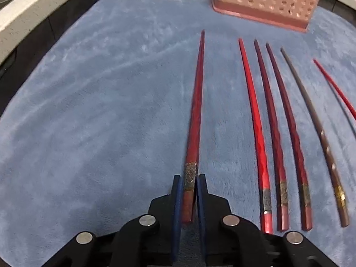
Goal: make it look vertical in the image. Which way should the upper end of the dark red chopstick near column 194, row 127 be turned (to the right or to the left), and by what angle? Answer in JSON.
{"turn": "left", "degrees": 5}

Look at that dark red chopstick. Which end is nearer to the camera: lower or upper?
Lower.

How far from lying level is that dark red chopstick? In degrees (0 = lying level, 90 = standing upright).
1°.

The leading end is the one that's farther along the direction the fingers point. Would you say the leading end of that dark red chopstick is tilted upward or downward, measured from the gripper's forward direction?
Up.

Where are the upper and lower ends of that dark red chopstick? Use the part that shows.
column 202, row 30 and column 186, row 223

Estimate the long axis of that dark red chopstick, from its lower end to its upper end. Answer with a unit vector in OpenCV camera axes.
x=0.11, y=-0.84, z=0.54

